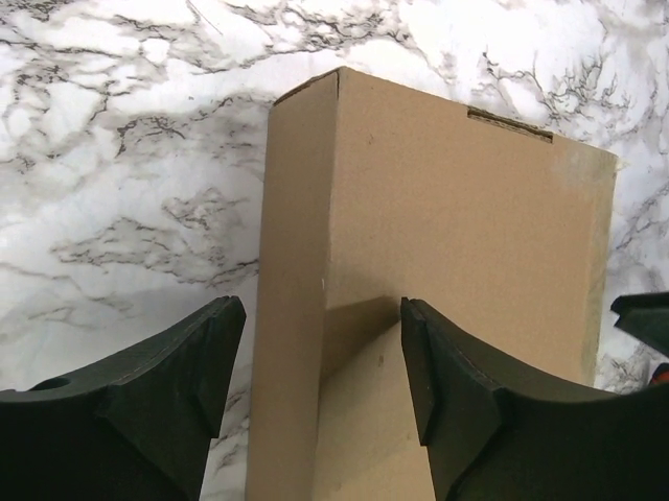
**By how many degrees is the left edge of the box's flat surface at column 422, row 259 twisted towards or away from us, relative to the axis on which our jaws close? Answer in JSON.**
{"direction": "towards", "degrees": 30}

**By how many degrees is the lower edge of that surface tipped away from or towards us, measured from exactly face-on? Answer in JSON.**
{"direction": "away", "degrees": 6}

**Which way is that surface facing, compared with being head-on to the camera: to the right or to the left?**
Right.

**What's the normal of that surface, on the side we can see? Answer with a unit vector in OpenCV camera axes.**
(0.49, 0.06, -0.87)

